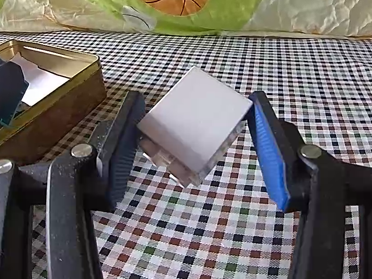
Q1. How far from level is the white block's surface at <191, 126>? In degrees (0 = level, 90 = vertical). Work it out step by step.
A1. Normal (right, down, forward): x=-0.05, y=-0.29, z=-0.95
Up: x=-0.04, y=-0.74, z=-0.67
Result: 31 deg

